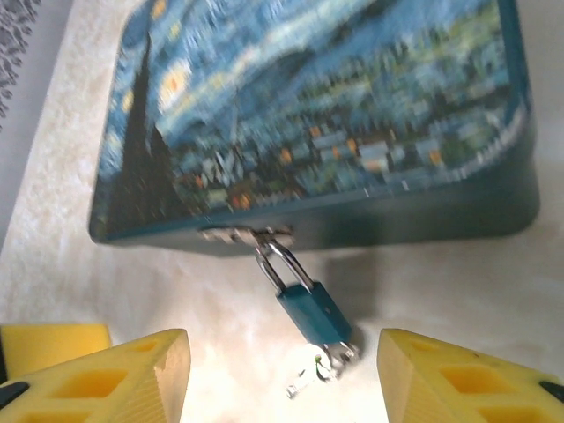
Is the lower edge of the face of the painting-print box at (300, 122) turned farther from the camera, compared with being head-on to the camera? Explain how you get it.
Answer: Normal (right, down, forward): [-0.63, -0.21, -0.75]
Result: No.
